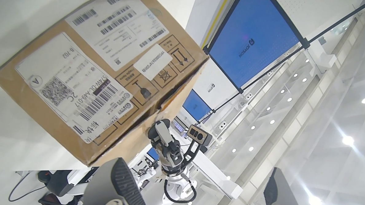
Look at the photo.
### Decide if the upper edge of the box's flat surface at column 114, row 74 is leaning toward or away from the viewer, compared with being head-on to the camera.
away

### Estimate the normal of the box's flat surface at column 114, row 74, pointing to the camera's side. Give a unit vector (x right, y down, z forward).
(0.23, -0.36, -0.91)

